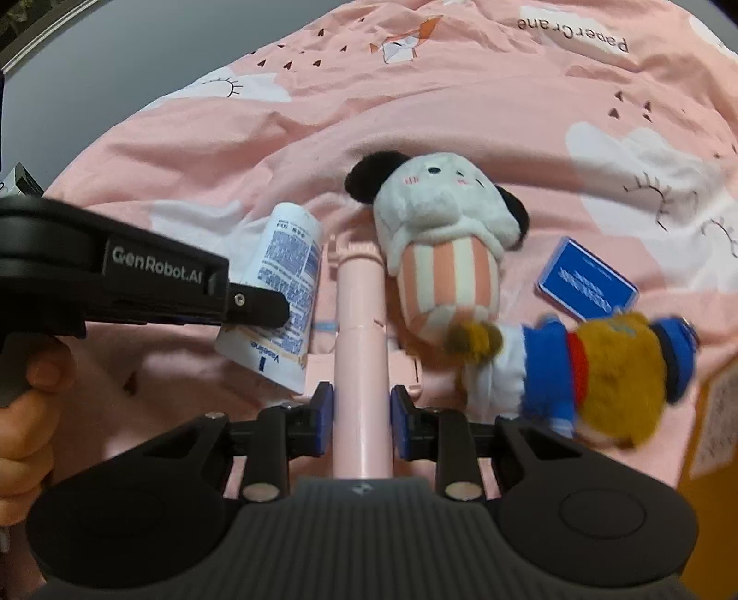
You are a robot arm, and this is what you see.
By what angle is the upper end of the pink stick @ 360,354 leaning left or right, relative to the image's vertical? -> 0°.
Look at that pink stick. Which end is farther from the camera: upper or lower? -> The upper end.
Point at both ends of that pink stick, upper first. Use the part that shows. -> 360,230 and 361,478
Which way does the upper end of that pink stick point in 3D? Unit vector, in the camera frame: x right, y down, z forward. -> x=-0.02, y=-0.73, z=0.69
